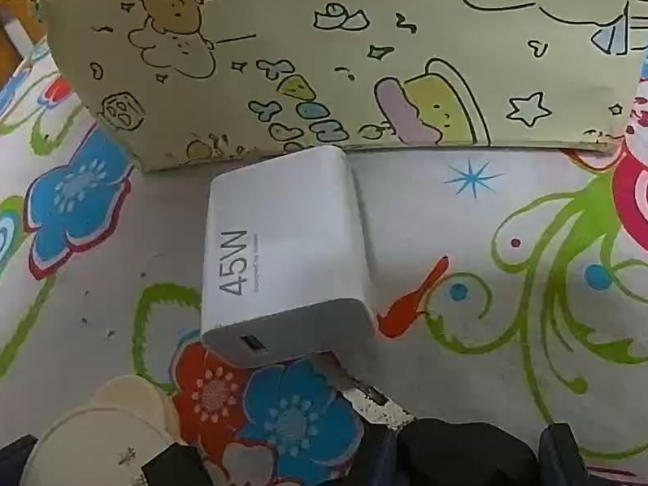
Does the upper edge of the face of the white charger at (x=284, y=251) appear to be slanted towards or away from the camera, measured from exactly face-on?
Away
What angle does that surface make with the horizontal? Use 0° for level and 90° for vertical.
1 degree
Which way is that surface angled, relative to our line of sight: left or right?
Left
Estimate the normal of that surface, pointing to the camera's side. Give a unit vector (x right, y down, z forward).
(-0.25, -0.55, -0.79)
